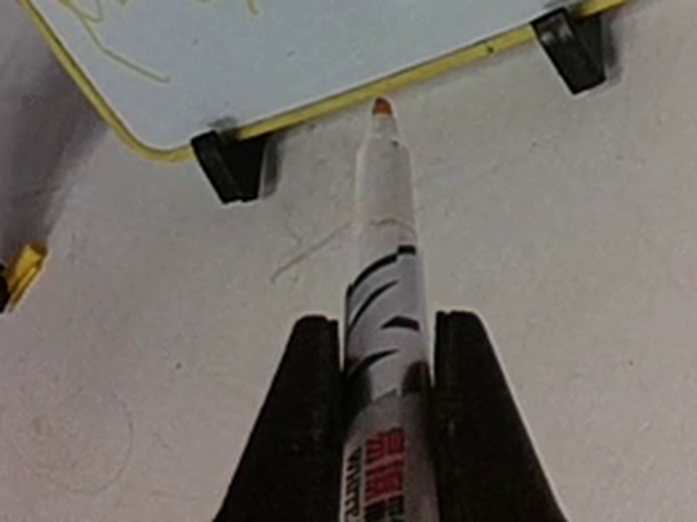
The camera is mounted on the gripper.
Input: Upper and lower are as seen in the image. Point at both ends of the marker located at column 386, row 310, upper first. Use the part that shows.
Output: column 384, row 99 and column 388, row 521
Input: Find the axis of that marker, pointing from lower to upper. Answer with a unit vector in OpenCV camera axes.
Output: [0.03, -0.58, 0.82]
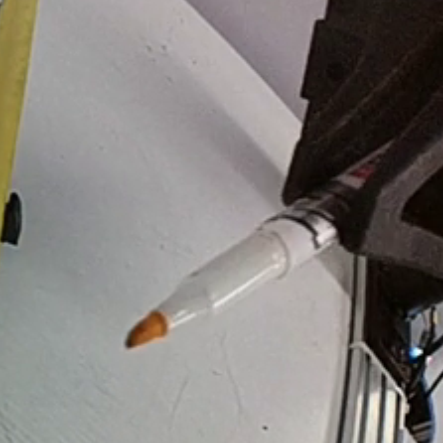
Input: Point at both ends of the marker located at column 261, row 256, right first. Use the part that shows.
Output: column 391, row 158 and column 127, row 348
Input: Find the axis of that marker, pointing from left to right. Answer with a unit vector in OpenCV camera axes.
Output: [0.64, -0.40, 0.66]
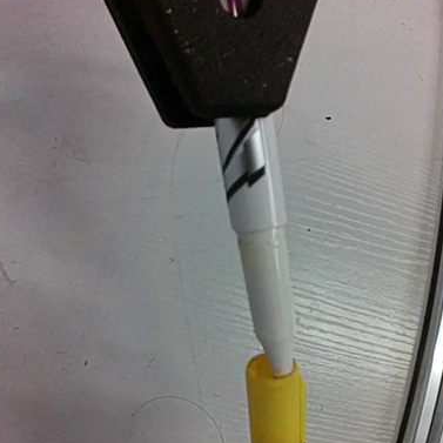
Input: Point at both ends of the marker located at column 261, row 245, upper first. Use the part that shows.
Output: column 241, row 115 and column 283, row 375
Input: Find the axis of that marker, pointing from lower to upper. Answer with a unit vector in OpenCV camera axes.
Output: [-0.17, -0.97, -0.16]
